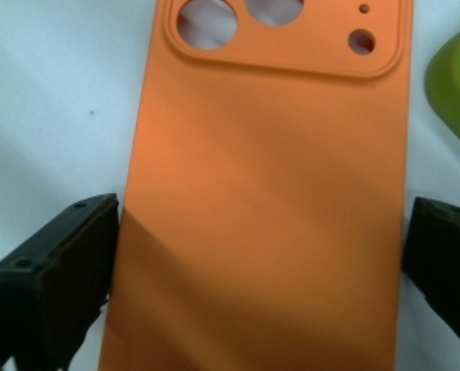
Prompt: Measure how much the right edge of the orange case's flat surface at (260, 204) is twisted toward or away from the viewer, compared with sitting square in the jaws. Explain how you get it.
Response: Normal (right, down, forward): x=-0.01, y=-0.11, z=-0.99
Line between the fingertips: x=1.00, y=0.01, z=0.01
Result: toward the viewer by 1 deg

